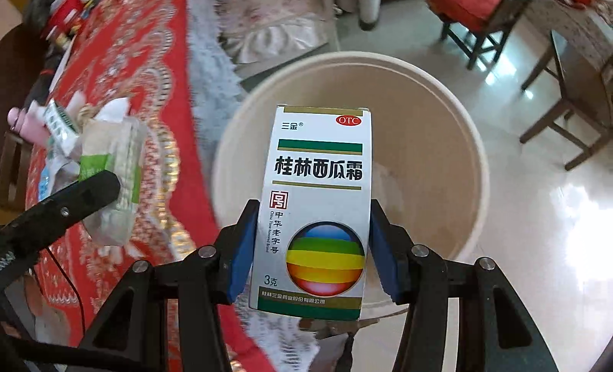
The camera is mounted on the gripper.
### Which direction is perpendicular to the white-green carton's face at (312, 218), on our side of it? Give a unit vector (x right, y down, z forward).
[-0.08, -0.18, -0.98]

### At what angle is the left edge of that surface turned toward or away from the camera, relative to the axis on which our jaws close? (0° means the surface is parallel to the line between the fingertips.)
5° away from the camera

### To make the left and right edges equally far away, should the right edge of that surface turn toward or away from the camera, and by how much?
Turn it 3° away from the camera

